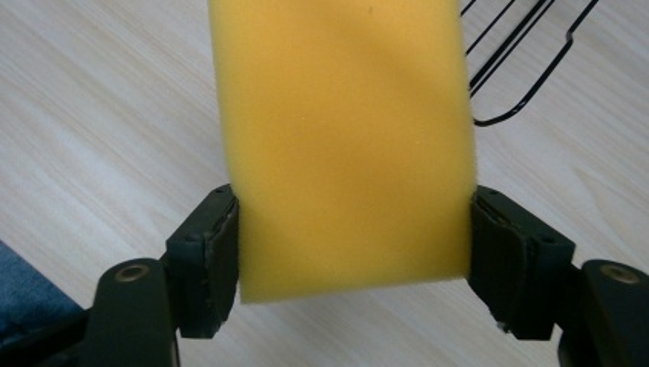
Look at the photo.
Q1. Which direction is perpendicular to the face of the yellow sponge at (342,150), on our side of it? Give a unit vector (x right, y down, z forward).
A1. (0.02, 0.02, -1.00)

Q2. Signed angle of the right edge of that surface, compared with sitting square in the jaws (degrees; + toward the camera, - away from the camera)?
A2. -1

